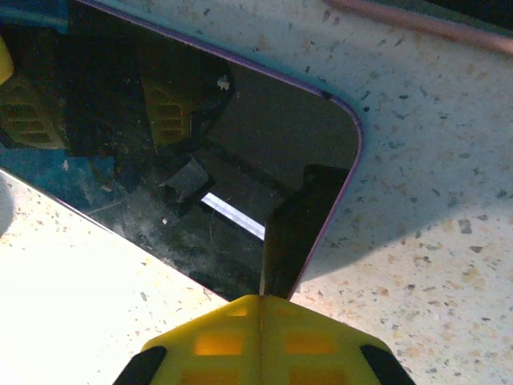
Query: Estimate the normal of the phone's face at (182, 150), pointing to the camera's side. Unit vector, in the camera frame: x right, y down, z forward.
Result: (-0.27, 0.30, -0.91)
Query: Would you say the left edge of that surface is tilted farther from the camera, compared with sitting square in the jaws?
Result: yes
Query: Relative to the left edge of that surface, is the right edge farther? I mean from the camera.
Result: no
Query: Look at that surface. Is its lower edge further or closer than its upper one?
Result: further
